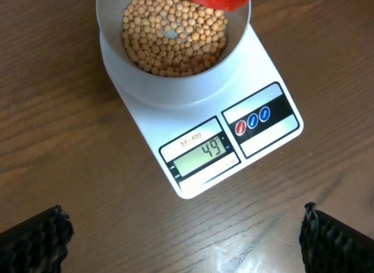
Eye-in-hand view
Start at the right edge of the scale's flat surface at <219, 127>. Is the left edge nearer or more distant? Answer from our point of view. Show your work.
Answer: Normal (right, down, forward): (0.09, 0.03, -1.00)
Result: nearer
